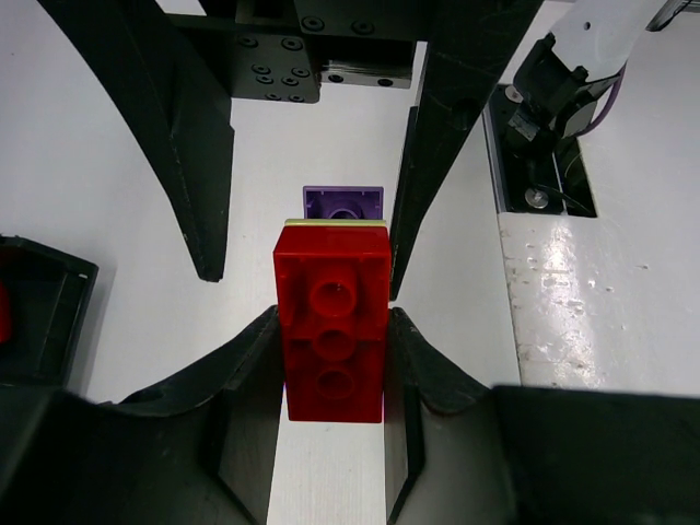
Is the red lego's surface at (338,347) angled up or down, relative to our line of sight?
down

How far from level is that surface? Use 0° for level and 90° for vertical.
51 degrees

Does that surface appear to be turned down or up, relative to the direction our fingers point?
up

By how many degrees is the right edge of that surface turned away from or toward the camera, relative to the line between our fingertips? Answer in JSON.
{"direction": "toward", "degrees": 2}

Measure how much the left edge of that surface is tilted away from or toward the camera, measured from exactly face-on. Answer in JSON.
{"direction": "away", "degrees": 5}

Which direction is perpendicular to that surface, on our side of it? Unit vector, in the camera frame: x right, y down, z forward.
[-0.04, 0.44, -0.90]

